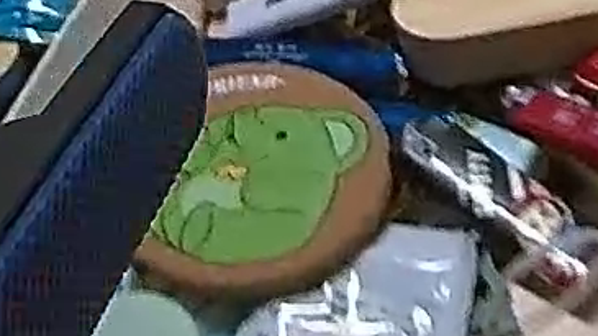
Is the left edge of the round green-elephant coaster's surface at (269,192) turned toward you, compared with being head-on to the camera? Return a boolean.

false

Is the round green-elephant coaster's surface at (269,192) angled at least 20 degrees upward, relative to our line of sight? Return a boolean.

true

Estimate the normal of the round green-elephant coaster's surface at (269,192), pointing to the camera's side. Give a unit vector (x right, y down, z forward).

[-0.19, -0.63, -0.75]

